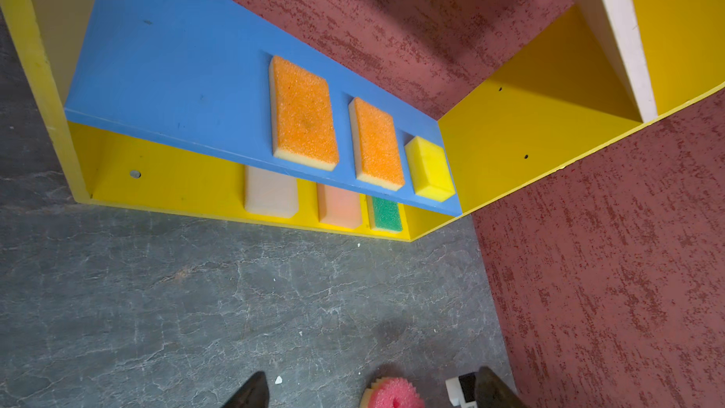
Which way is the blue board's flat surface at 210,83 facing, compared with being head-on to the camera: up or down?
Up.
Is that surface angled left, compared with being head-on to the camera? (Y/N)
N
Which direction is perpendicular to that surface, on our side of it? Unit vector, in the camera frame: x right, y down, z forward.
[0.58, -0.43, -0.69]
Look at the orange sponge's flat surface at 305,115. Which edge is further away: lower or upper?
Upper.
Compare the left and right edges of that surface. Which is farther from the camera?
Right.
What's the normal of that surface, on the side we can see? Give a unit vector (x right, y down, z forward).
[0.57, -0.42, -0.70]
